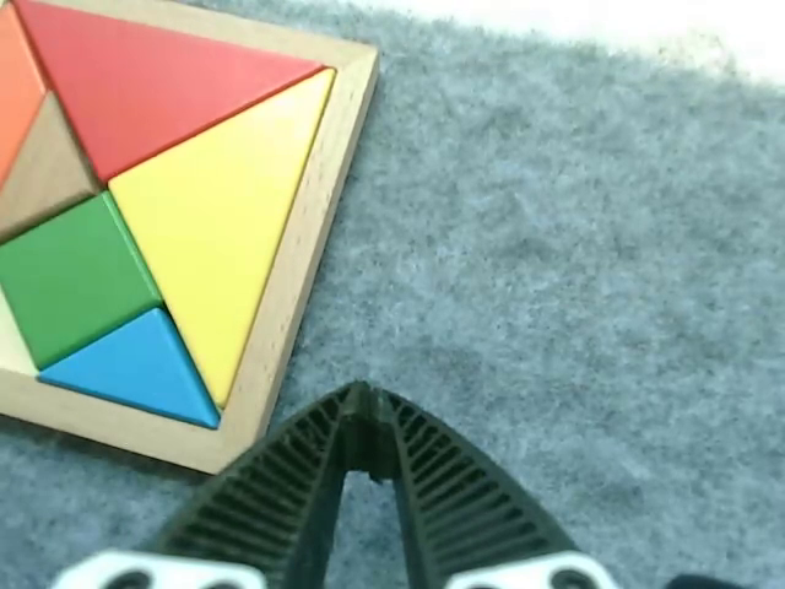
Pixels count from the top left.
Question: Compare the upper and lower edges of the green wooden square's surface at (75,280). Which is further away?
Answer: the upper edge

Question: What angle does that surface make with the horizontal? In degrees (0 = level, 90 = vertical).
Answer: 0 deg

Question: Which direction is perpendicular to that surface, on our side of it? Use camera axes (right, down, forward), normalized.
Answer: x=-0.03, y=-0.21, z=-0.98

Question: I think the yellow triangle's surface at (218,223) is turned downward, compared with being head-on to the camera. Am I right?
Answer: no

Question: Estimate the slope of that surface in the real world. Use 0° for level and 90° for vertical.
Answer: 1 deg

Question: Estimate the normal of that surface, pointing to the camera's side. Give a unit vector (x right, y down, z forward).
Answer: x=-0.01, y=-0.21, z=-0.98

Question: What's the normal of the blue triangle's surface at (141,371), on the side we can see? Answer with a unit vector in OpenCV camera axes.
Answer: x=-0.03, y=-0.18, z=-0.98

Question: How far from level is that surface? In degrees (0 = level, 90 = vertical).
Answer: 2 deg

